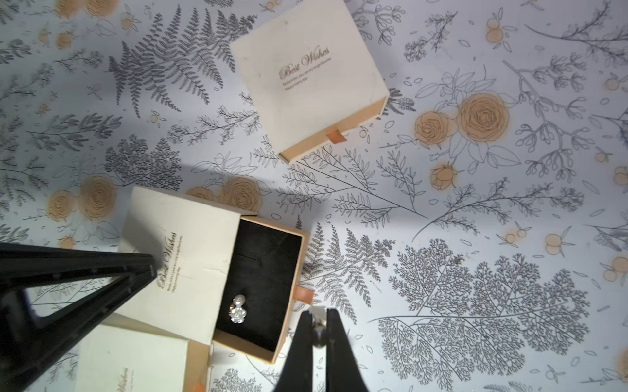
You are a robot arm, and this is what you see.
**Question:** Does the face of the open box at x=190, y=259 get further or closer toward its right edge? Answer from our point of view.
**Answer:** closer

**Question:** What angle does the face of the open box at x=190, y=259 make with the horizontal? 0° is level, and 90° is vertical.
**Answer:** 1°

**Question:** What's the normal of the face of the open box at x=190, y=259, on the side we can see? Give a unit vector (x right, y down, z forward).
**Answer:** [-0.11, -0.07, -0.99]

